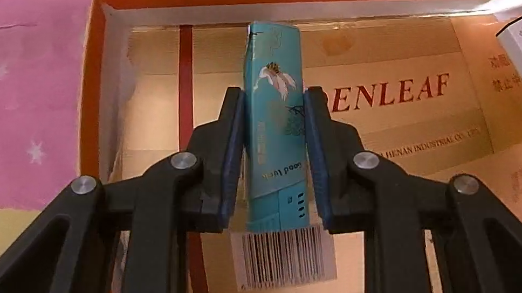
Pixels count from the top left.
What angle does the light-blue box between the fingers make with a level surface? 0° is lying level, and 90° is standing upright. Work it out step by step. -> Ends: upper x=271, y=21; lower x=279, y=231
Axis, lower to upper (right, down, forward): [-0.03, -0.99, 0.12]
Up: [0.06, -0.09, -0.99]
Result: 2°
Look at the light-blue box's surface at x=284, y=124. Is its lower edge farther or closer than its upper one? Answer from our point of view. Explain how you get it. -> Normal (right, down, forward): [0.13, -0.13, -0.98]
Result: Closer
